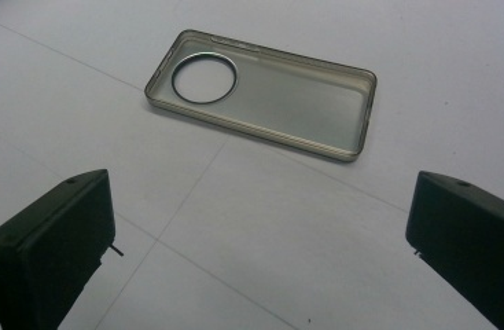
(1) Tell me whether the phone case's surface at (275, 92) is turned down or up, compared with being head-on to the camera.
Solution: Up.
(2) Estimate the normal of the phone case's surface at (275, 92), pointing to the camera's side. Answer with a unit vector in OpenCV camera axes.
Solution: [-0.01, -0.46, -0.89]
